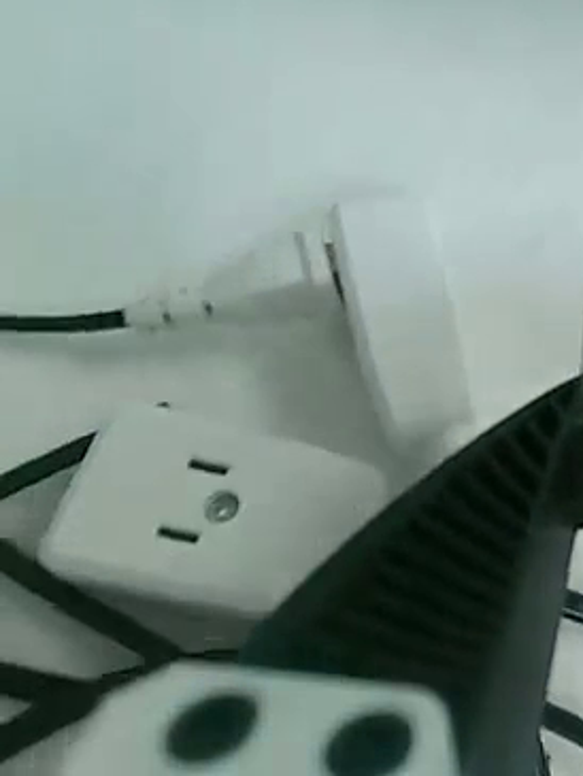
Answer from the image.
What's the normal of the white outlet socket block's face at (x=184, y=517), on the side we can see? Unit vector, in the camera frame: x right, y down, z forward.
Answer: (-0.10, -0.37, -0.93)
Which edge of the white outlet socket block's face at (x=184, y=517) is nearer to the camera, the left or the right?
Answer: the right edge
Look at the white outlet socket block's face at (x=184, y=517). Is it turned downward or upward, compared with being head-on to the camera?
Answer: upward
